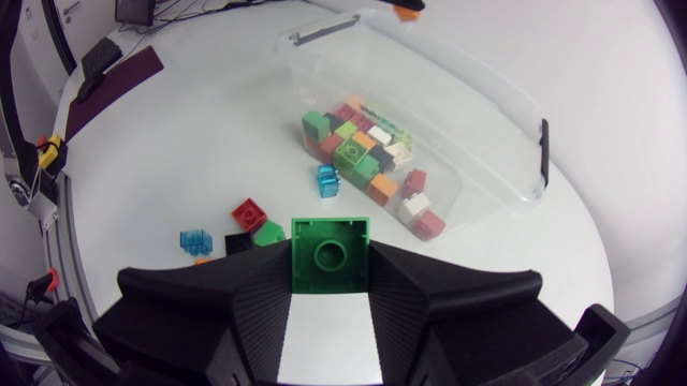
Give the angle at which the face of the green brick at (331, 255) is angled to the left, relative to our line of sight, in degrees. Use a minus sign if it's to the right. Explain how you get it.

Normal (right, down, forward): [0.07, -0.16, -0.98]
Result: -1

